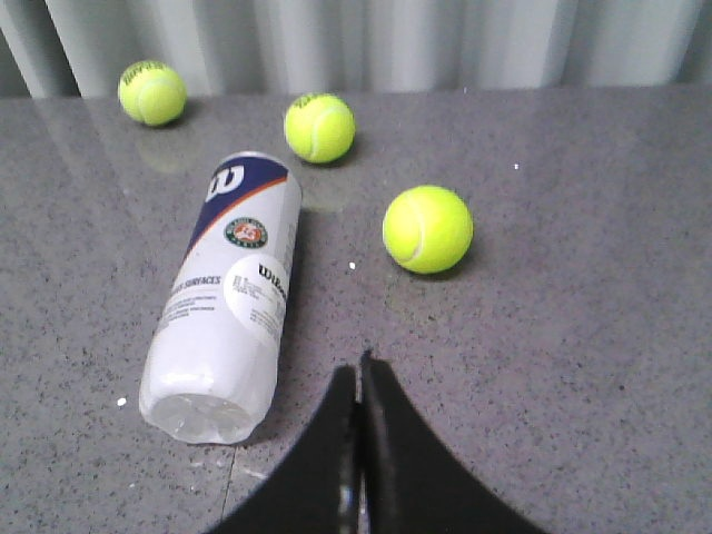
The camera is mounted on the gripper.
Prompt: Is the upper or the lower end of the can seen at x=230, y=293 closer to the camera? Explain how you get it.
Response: Ends: upper x=257, y=152; lower x=201, y=444
Axis, lower to upper (right, down, forward): (-0.01, -0.74, 0.67)
Result: The lower end.

